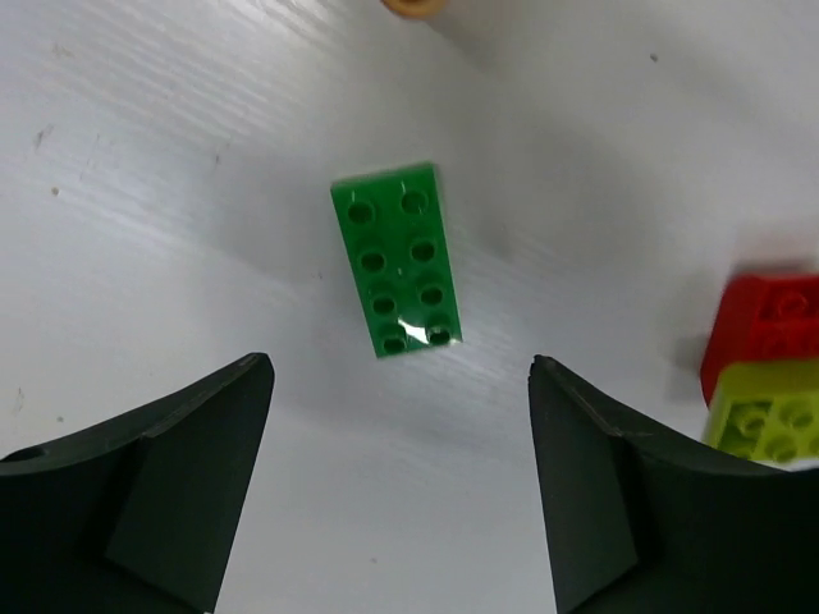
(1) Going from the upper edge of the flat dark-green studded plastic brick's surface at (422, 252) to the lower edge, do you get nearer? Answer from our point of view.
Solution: no
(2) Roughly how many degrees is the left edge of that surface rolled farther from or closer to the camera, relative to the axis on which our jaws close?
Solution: closer by 8°
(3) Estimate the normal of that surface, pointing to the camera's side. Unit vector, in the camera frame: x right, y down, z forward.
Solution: [0.13, 0.46, -0.88]
